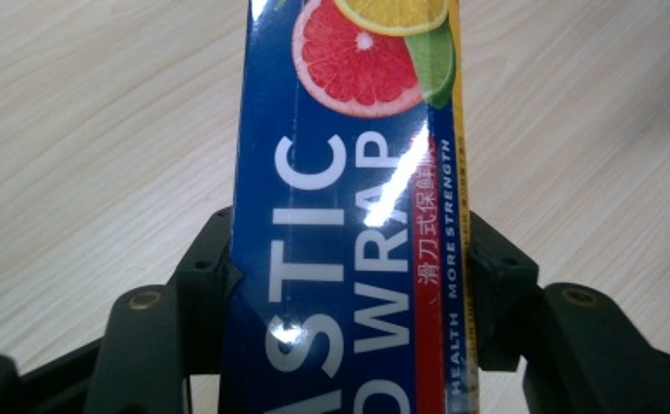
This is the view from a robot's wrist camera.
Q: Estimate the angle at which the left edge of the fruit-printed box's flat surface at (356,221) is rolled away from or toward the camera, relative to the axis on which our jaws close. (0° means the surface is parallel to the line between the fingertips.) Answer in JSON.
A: {"direction": "away", "degrees": 1}
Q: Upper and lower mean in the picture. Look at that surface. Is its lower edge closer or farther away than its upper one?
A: Closer
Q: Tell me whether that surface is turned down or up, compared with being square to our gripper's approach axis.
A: Up
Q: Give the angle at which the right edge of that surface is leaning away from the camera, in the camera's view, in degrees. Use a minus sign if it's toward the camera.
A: 7
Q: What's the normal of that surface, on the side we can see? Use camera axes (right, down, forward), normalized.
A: x=0.06, y=-0.22, z=-0.97
